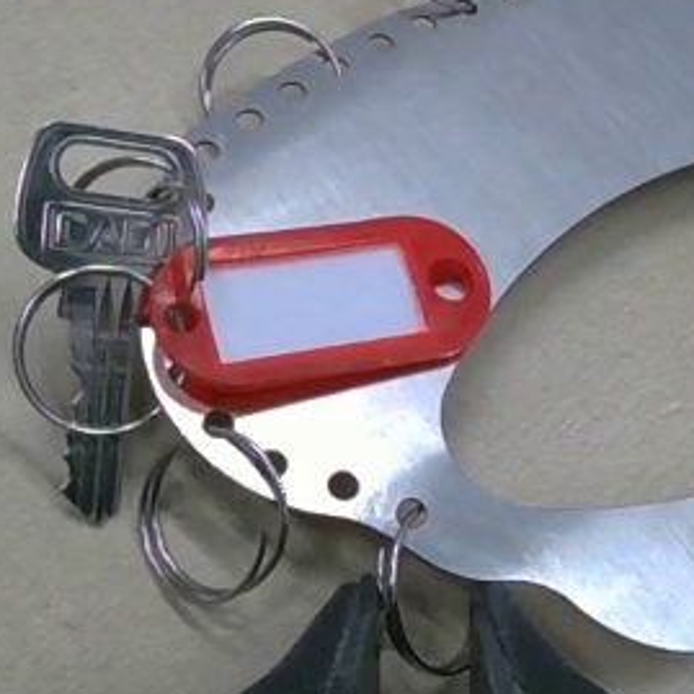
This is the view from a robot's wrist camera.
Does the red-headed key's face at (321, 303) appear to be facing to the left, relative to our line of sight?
nope

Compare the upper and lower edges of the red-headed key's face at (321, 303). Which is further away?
upper

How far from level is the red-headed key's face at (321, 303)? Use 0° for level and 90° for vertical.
3°

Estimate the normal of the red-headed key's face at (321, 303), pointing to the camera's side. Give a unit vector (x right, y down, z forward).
(0.16, -0.41, -0.90)

